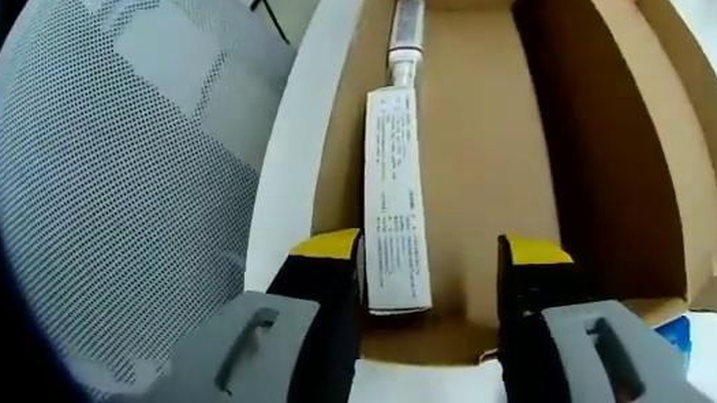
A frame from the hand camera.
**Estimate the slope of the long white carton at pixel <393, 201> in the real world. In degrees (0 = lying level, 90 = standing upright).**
1°

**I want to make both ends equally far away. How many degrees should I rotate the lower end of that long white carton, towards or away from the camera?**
turn it away from the camera by 20°

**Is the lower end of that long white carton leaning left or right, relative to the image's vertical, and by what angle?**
right by 4°

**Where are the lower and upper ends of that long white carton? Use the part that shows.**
<403, 313> and <388, 88>

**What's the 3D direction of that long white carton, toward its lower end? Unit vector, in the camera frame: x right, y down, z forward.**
x=0.00, y=0.95, z=-0.30

